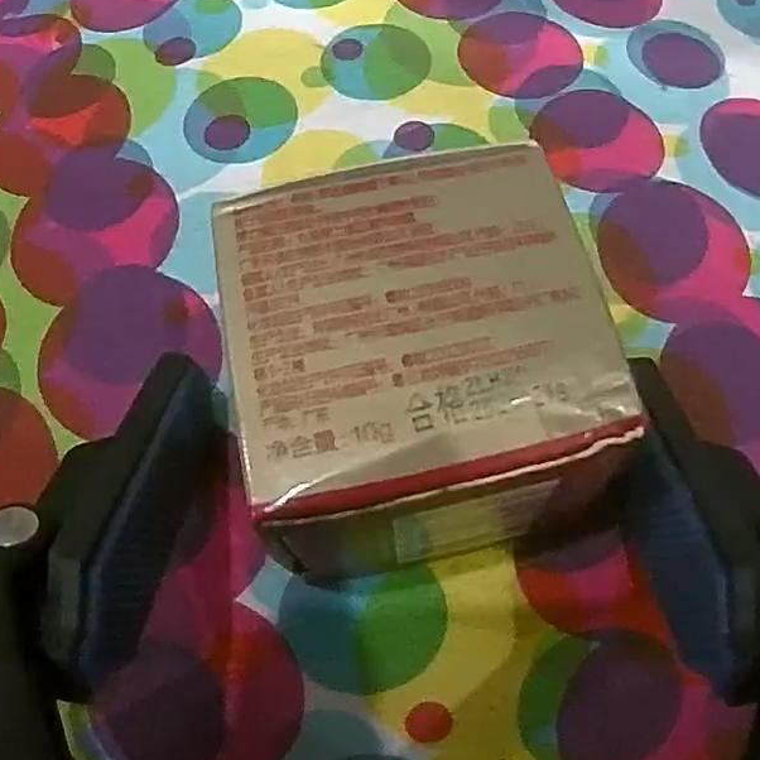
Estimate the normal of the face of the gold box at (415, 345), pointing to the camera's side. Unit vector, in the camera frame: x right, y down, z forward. x=-0.02, y=-0.33, z=-0.95
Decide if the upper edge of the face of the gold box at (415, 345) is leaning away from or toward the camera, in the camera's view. away from the camera
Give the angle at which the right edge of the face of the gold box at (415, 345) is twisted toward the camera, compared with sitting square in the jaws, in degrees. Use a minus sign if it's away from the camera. 0
